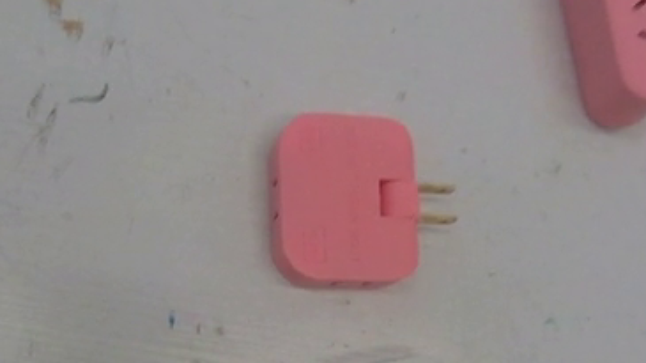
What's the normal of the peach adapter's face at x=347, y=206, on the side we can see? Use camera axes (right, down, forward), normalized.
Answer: (0.32, -0.32, -0.89)
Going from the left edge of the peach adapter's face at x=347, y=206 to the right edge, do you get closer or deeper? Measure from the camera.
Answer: Deeper.
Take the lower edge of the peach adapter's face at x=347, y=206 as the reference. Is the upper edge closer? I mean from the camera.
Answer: No.
